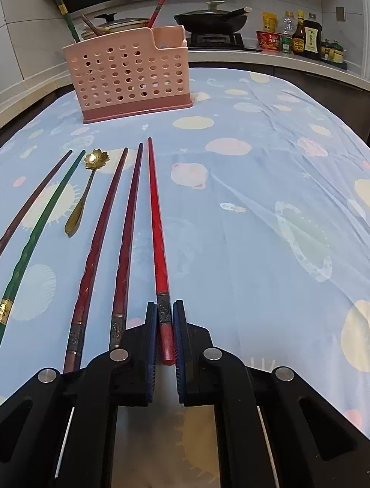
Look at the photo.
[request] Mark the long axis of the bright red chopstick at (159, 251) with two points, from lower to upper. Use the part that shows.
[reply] (169, 365) and (149, 137)
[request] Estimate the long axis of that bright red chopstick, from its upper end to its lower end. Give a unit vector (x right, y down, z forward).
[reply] x=0.14, y=0.76, z=-0.63
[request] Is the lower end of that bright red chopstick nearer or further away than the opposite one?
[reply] nearer
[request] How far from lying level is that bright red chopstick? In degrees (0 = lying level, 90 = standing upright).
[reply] 1°
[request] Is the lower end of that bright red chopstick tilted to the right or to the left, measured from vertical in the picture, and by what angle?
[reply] right by 5°
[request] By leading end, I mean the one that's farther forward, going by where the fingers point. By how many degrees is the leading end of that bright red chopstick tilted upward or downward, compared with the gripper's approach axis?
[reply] up by 37°
